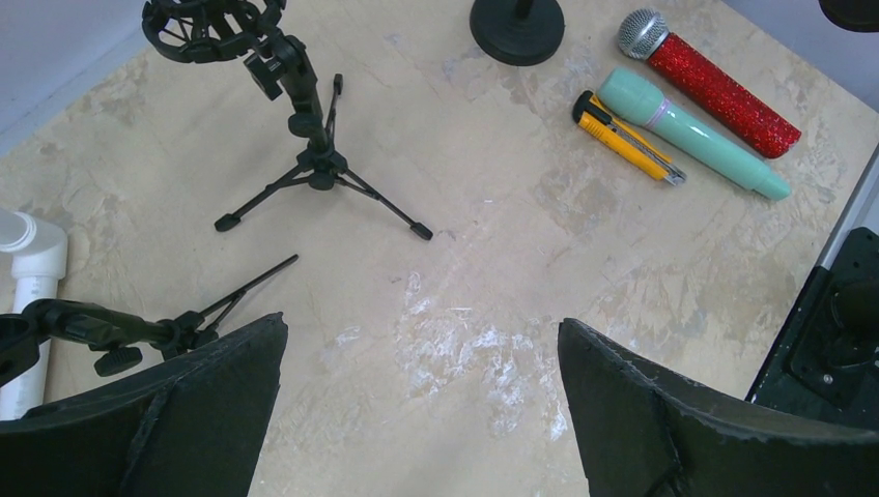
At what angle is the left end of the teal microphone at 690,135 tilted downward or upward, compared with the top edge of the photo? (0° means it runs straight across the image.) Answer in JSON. {"direction": "up", "degrees": 33}
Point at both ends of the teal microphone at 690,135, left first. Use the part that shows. 605,79 and 785,197
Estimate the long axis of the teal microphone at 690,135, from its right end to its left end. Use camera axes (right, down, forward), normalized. (-0.85, -0.52, -0.04)
